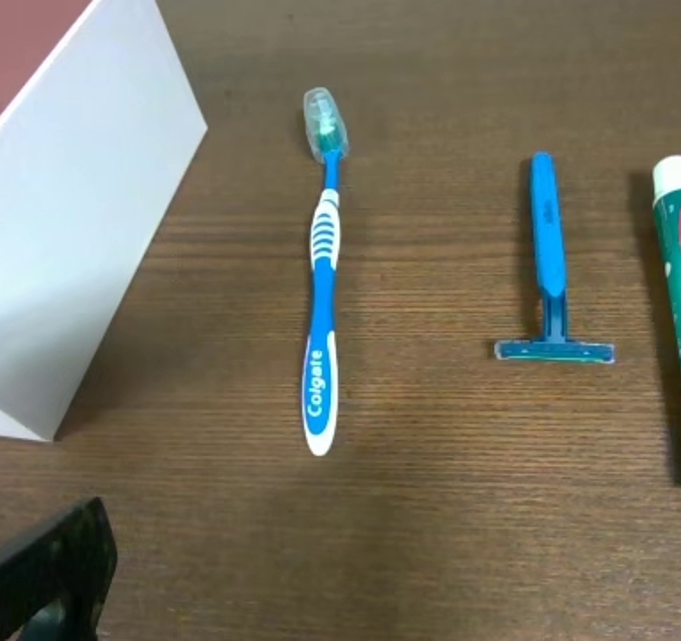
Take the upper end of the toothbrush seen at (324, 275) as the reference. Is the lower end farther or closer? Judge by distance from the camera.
closer

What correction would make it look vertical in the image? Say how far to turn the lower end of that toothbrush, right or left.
turn it 3° right

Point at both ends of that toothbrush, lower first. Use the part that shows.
(316, 454) and (333, 88)

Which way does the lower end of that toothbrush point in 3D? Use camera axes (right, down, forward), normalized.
[-0.02, 0.83, -0.56]

